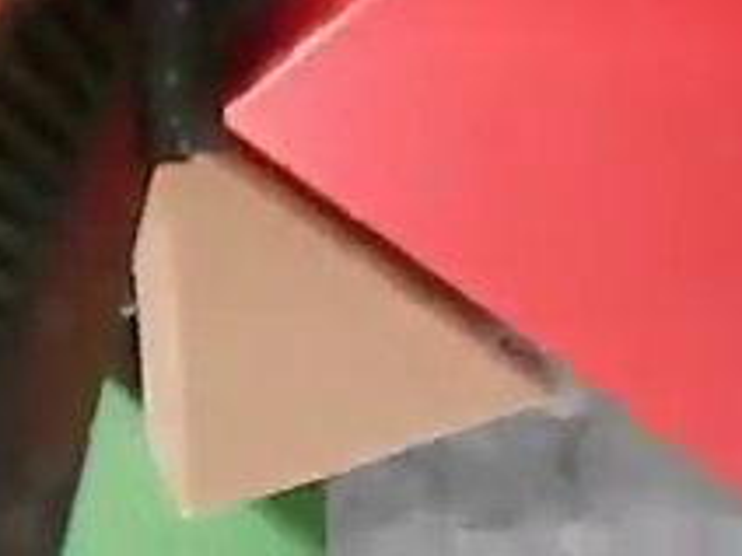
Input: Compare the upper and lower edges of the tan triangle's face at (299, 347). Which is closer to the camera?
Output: upper
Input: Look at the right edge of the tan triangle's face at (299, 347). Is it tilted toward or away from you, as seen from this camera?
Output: away
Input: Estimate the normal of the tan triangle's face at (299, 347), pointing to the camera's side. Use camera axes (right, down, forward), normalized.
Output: x=0.16, y=0.69, z=-0.70
